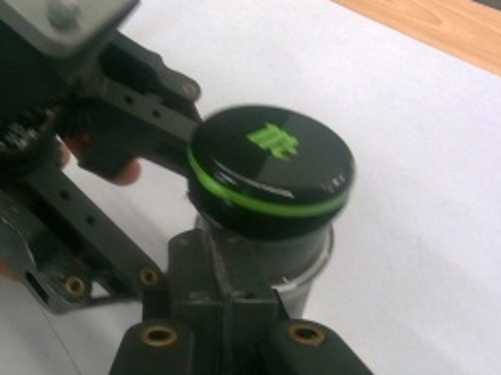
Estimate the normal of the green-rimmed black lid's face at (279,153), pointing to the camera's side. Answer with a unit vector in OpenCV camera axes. (0.19, -0.74, -0.65)
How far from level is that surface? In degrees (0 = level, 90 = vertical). 12°.
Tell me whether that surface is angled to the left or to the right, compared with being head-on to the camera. Right.
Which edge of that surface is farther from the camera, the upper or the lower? The upper edge.
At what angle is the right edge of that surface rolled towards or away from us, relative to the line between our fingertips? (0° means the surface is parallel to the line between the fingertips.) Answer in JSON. {"direction": "away", "degrees": 3}
